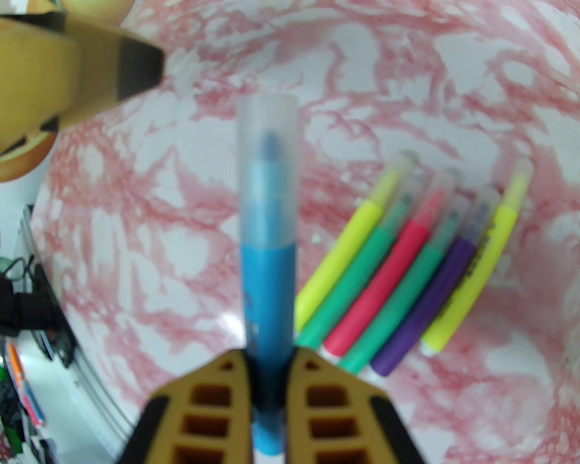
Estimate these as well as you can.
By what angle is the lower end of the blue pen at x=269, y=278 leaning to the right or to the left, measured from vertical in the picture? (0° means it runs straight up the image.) 0 degrees
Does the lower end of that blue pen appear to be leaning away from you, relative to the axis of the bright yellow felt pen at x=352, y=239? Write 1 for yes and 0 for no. 1
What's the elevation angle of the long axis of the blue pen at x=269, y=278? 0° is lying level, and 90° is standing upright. 20 degrees
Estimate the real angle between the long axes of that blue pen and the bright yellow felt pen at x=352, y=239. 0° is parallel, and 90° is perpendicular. 35 degrees
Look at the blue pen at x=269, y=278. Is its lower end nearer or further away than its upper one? further away
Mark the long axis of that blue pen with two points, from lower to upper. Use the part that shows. x=269, y=455 and x=270, y=94
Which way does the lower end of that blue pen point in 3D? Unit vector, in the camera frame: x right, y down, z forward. [-0.02, 0.97, 0.25]
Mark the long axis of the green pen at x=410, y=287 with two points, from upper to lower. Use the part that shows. x=463, y=196 and x=346, y=371
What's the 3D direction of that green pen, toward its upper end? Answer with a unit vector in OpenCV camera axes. [0.55, -0.83, -0.08]
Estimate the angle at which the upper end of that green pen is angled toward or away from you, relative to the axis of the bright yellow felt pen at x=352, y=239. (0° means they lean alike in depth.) toward me by 2 degrees
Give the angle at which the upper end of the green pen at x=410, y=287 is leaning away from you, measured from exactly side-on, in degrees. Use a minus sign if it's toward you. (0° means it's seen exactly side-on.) -1
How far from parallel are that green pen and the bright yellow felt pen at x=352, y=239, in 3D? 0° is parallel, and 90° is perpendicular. 2 degrees
